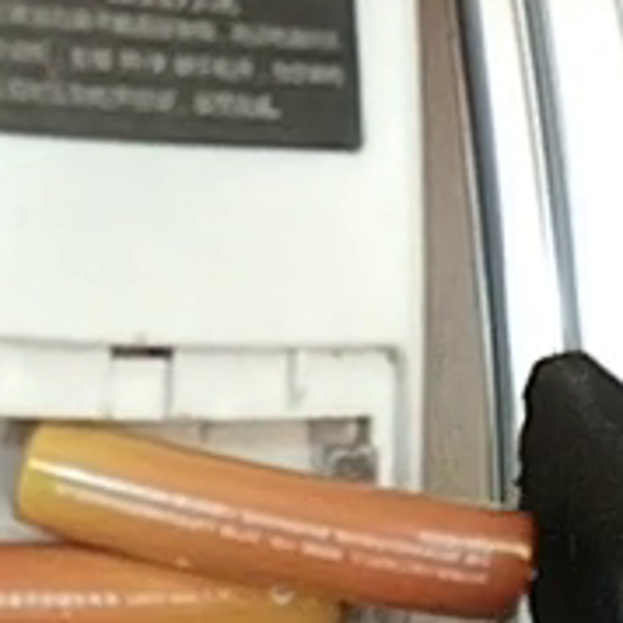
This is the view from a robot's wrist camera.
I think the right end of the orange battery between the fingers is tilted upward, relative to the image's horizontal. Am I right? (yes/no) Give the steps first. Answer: Ends: right column 533, row 564; left column 22, row 467
Result: No.
